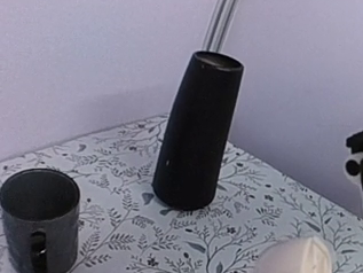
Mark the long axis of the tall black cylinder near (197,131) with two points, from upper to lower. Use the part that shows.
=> (218,53) and (181,210)
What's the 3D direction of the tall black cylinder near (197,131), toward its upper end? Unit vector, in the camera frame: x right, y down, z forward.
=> (0.19, -0.90, -0.39)
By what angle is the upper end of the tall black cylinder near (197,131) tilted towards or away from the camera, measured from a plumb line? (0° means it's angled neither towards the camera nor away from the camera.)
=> 2° away.
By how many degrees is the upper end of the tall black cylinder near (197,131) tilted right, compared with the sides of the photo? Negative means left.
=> 13
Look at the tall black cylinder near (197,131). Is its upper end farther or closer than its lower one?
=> Closer.
